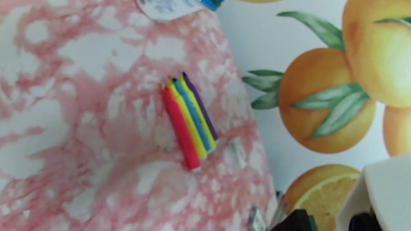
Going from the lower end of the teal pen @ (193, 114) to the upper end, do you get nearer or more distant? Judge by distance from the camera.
nearer
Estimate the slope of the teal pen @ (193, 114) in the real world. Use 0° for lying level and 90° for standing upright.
2°
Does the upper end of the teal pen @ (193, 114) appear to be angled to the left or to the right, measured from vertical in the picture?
to the left
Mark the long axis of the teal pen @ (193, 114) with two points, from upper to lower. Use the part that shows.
(175, 77) and (210, 151)
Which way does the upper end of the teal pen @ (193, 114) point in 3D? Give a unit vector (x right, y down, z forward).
(-0.41, -0.89, -0.19)
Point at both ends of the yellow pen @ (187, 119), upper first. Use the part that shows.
(170, 80) and (205, 158)
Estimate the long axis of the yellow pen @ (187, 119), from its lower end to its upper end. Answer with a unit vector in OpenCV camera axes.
(-0.40, -0.91, -0.14)
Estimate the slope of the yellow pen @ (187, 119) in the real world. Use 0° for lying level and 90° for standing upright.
3°
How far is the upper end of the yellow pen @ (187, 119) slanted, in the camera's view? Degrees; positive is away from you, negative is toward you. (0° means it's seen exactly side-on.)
-8
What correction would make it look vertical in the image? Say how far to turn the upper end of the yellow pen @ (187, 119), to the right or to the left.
turn it 24° to the right
